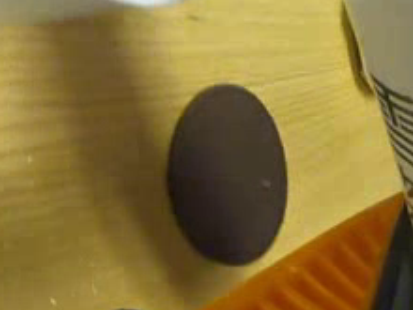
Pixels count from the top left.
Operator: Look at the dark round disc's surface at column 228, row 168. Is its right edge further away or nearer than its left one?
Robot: Further away.
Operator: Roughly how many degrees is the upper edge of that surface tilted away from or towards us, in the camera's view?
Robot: 0 degrees.
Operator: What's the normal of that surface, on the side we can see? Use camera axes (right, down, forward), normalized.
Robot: x=0.76, y=0.00, z=-0.65
